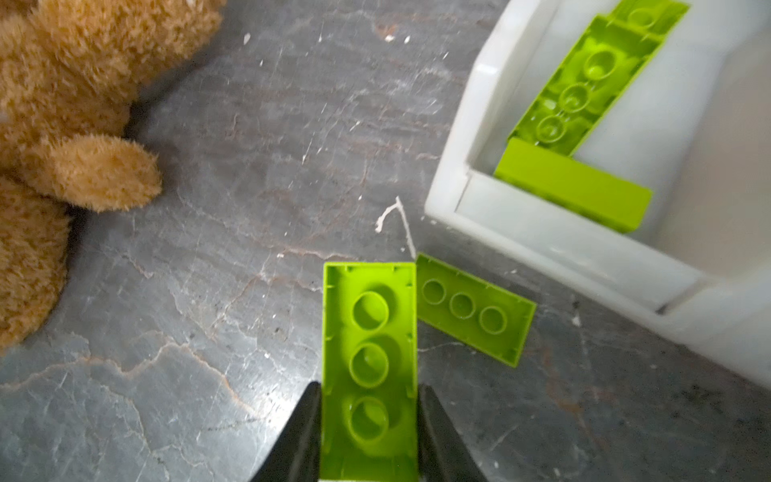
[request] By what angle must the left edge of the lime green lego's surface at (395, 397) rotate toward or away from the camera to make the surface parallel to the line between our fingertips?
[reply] Turn it 6° toward the camera.
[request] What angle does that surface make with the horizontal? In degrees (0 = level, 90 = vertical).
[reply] 5°.
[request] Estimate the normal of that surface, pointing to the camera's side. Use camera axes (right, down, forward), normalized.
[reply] [-0.04, -0.25, -0.97]
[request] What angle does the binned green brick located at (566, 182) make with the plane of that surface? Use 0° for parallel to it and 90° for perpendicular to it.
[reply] 5°.
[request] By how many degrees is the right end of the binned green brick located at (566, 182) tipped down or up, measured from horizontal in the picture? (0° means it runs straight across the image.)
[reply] 21° down.
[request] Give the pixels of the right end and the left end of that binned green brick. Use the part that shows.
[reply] (648, 214) and (500, 157)
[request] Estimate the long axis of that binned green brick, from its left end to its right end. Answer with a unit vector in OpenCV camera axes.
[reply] [0.87, 0.44, -0.23]
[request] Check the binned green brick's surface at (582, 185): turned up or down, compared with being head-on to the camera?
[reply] Up.
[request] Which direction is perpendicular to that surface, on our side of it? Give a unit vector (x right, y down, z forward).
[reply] [-0.17, -0.18, -0.97]
